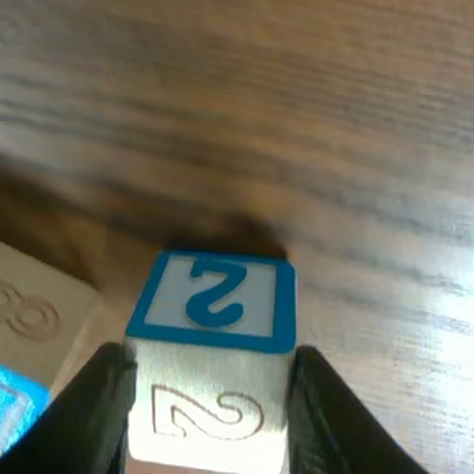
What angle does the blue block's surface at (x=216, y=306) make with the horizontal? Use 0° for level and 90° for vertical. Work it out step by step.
Normal (right, down, forward): x=0.04, y=-0.85, z=-0.53
Up: x=-0.07, y=0.50, z=-0.86
Result: 89°

